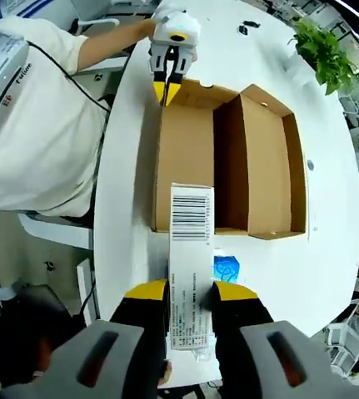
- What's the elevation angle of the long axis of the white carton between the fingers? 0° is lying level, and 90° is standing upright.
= 4°
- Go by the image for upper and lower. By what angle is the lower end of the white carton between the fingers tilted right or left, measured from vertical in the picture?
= 1° left
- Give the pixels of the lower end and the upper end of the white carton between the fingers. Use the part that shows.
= x=188, y=349 and x=192, y=184
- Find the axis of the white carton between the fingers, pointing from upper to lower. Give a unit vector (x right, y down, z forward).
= (-0.03, 0.98, -0.18)
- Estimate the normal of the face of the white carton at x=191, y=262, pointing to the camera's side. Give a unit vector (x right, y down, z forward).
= (0.12, -0.17, -0.98)
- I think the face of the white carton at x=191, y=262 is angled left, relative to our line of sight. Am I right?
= No
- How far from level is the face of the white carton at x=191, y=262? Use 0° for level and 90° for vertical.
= 7°
